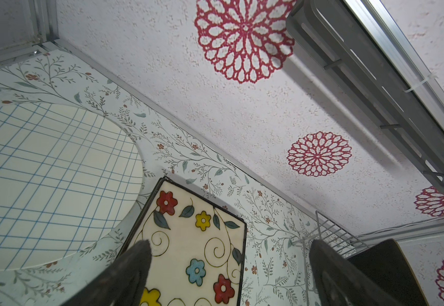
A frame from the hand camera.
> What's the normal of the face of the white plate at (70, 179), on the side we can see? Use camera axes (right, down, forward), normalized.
x=0.50, y=-0.50, z=-0.71
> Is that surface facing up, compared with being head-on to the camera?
Yes
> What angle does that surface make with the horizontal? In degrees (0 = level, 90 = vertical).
2 degrees
